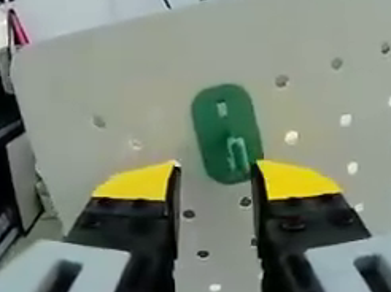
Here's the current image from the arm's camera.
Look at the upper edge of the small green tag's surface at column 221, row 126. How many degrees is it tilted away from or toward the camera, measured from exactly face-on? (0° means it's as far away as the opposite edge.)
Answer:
16° toward
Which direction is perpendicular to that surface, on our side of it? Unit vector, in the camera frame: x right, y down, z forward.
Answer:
[-0.02, 0.34, -0.94]
